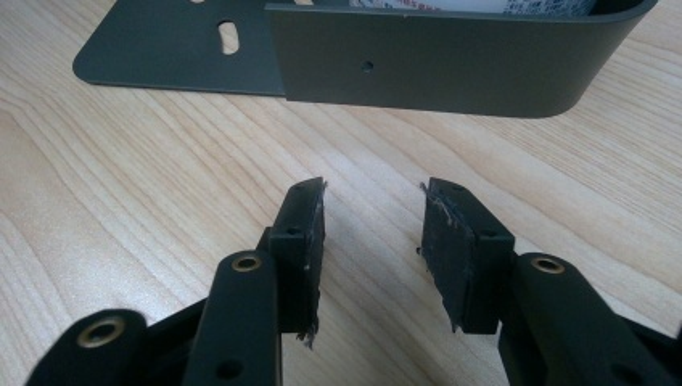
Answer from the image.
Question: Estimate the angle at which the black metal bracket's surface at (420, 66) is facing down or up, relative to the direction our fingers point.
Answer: down by 43°

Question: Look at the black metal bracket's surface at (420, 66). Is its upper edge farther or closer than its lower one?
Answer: closer

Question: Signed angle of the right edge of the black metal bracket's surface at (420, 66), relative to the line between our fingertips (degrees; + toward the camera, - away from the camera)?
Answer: 7

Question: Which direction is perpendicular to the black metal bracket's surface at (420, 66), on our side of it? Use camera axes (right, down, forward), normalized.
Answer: x=-0.12, y=0.87, z=-0.48

